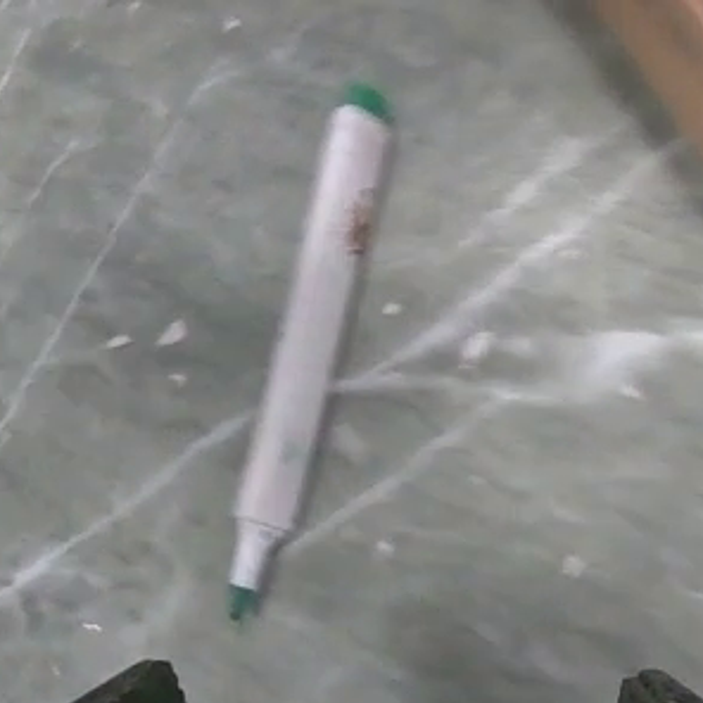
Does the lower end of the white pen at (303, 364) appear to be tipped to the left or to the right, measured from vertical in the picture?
Left.
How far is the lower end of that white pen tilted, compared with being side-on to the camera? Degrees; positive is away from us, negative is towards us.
-9
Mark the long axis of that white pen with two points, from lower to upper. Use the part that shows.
(238, 621) and (373, 88)
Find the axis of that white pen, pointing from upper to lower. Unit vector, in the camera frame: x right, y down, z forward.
(-0.25, 0.95, -0.17)
